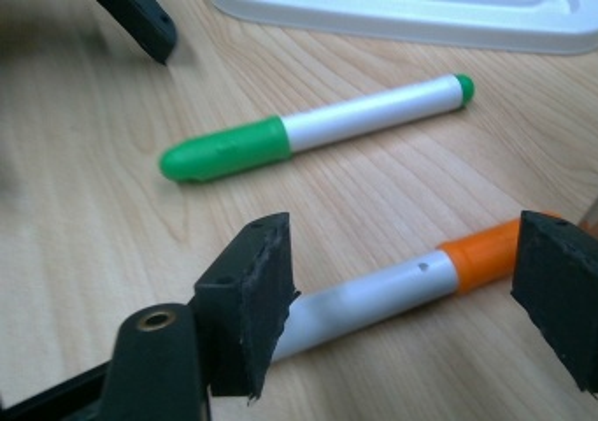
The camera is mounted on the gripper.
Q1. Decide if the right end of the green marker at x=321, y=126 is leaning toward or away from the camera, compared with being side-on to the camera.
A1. Away

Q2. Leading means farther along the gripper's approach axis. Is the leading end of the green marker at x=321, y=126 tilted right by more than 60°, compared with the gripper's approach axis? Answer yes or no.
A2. Yes

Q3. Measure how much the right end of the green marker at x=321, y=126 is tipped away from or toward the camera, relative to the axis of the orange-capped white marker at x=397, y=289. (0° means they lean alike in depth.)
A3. Away by 4°

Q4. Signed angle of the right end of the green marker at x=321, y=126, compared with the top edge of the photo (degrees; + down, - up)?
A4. -15

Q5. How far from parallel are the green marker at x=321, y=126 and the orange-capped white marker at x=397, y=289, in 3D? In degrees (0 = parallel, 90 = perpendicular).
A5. 4°

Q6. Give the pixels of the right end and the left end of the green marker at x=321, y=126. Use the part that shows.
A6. x=473, y=85 and x=161, y=169

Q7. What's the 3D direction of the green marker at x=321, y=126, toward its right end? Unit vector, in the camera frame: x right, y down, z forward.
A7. [0.94, -0.32, 0.11]

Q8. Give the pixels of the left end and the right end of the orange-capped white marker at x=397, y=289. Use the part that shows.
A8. x=267, y=337 and x=528, y=240

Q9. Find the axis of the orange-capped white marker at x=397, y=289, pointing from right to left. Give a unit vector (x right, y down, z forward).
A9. [-0.95, 0.29, -0.05]

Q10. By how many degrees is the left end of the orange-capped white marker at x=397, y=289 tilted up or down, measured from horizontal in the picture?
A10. Down by 20°

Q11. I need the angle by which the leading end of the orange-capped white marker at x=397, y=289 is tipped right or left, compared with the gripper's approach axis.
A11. Right by 72°

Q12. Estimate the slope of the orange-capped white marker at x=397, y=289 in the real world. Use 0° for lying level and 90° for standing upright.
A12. 1°

